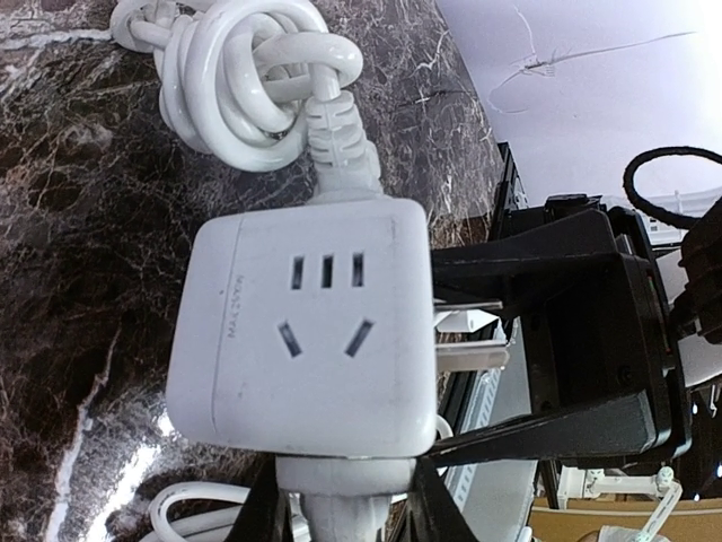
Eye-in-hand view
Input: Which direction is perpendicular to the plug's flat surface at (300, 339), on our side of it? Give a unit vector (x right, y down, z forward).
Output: (-0.13, -0.40, -0.91)
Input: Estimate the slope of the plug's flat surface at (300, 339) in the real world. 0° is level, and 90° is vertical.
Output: 62 degrees
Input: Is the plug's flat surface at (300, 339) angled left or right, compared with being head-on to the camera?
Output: Left
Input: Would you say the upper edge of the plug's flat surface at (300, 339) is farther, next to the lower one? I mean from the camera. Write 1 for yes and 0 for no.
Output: 1
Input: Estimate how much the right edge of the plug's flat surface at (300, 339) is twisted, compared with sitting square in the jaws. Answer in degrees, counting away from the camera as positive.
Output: -7
